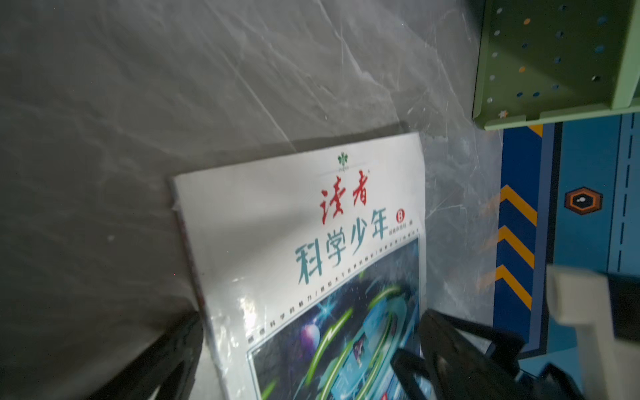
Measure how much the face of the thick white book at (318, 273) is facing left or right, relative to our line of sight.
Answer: Right by 42°
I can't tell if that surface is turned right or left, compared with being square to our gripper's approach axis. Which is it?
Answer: Right
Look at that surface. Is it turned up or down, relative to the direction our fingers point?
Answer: Up
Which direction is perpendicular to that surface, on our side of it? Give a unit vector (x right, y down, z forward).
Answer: (0.64, 0.06, -0.76)
